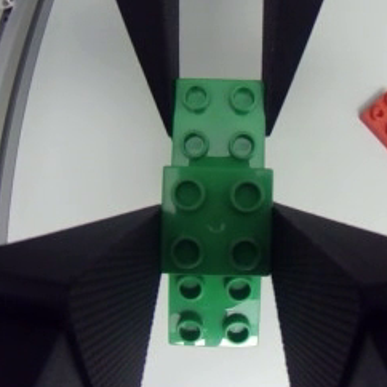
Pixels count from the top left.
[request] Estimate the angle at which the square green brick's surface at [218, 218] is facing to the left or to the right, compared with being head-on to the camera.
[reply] left by 1 deg
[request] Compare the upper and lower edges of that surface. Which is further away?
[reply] lower
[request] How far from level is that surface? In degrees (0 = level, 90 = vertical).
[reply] 16 deg
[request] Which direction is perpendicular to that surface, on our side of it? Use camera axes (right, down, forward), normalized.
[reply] (-0.08, 0.08, -0.99)
